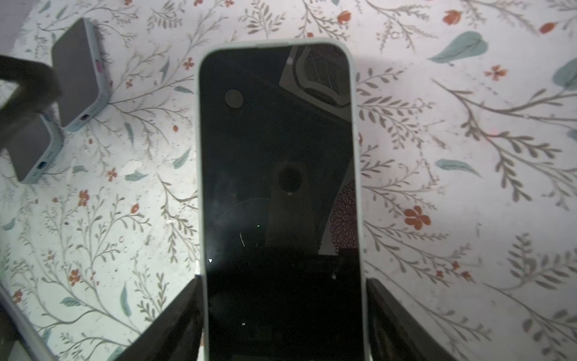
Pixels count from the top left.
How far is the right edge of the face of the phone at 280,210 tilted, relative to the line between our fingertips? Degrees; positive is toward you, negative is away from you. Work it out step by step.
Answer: Normal (right, down, forward): [0.00, -0.03, -1.00]
Line between the fingertips: [1.00, 0.00, 0.02]
Result: 1
